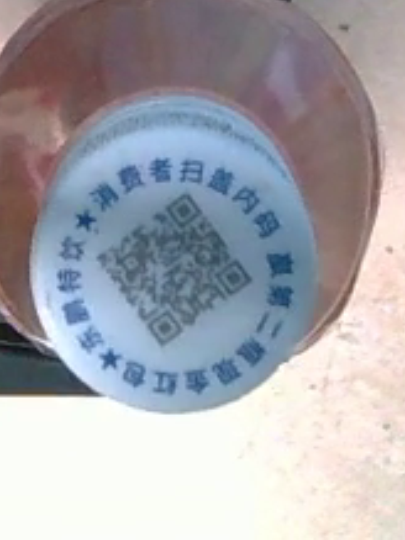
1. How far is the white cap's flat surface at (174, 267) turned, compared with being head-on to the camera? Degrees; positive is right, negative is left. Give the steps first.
Normal (right, down, forward): x=0.02, y=0.28, z=-0.96
Result: 0
